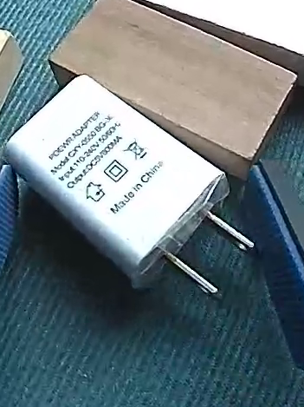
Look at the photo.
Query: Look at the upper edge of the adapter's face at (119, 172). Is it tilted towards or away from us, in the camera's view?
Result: Away.
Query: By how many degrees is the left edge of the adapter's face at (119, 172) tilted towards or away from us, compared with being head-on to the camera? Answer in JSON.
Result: {"direction": "away", "degrees": 8}
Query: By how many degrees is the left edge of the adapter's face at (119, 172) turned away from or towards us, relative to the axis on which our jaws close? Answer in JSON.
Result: {"direction": "away", "degrees": 7}
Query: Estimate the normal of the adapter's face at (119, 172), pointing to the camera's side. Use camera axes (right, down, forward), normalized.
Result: [-0.08, -0.33, -0.94]
